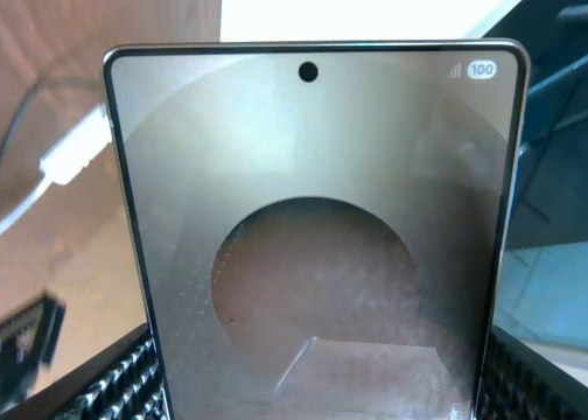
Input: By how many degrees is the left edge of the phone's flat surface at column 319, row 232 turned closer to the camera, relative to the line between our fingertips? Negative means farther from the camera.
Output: -2
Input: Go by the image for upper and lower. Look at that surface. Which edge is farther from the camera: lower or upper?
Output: The lower edge
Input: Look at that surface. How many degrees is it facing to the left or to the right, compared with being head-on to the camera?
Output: To the left by 3 deg
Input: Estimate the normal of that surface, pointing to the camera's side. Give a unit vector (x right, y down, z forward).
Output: (-0.12, 0.27, -0.95)
